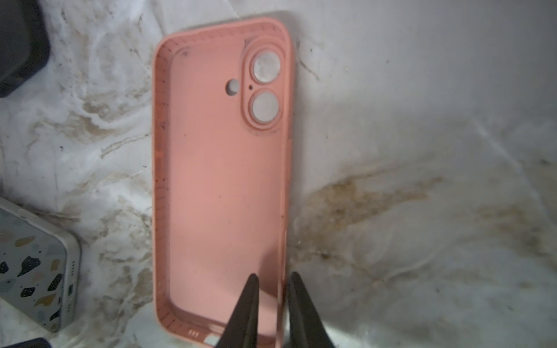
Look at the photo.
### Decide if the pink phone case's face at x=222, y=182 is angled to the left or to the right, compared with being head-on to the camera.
left

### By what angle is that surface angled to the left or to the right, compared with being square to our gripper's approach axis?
17° left

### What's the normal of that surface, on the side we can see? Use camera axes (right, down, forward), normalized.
(-0.25, 0.07, -0.97)

